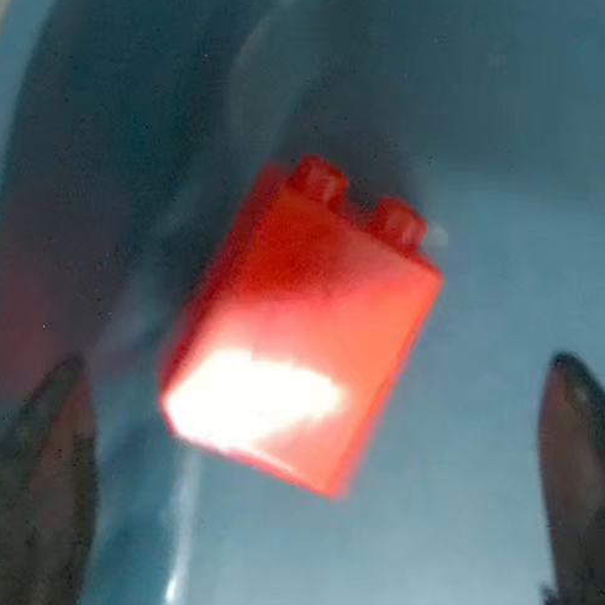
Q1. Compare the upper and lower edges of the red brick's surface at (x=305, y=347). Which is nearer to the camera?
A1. The upper edge.

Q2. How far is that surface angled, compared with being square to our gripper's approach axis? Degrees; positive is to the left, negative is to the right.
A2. -1

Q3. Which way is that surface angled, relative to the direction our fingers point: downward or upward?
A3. Upward.

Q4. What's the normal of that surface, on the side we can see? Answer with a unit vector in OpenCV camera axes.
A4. [-0.02, 0.30, -0.95]

